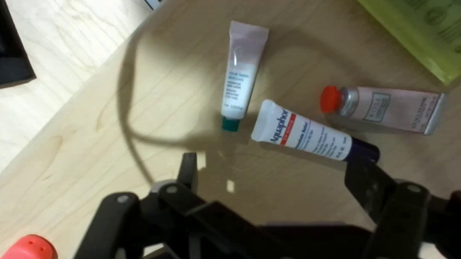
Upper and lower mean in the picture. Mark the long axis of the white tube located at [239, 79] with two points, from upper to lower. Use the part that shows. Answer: [250, 23] and [229, 131]
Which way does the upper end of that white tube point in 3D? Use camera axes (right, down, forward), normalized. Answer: [0.19, -0.94, -0.28]
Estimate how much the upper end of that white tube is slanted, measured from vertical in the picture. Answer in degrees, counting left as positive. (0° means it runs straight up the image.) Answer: -11
